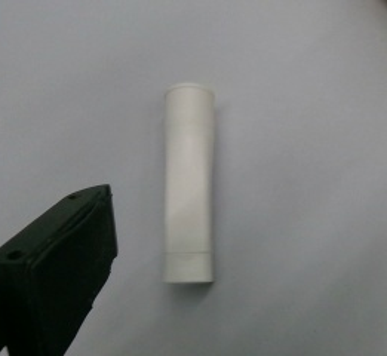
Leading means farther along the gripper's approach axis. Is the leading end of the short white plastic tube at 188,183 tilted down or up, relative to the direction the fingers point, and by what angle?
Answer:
55° up
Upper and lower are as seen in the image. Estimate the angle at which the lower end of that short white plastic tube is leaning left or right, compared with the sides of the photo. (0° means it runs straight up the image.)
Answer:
1° left
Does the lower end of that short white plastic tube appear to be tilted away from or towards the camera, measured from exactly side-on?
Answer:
Towards
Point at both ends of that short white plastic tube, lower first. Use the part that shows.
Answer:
186,283 and 190,84
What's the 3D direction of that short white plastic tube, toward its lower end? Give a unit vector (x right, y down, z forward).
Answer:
[-0.01, 0.96, -0.28]
